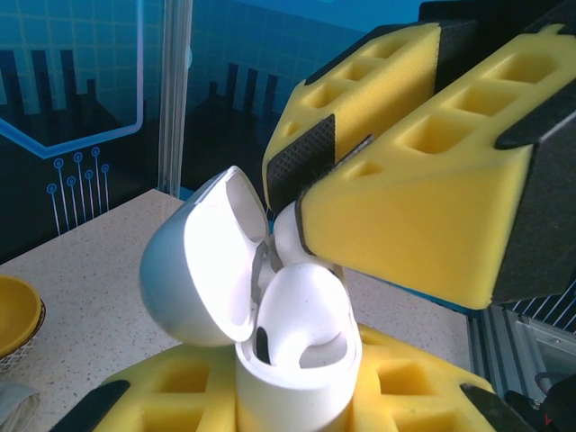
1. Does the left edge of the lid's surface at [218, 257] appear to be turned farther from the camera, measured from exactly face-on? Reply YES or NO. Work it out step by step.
Normal (right, down, forward): x=0.90, y=-0.39, z=-0.17
Result: NO
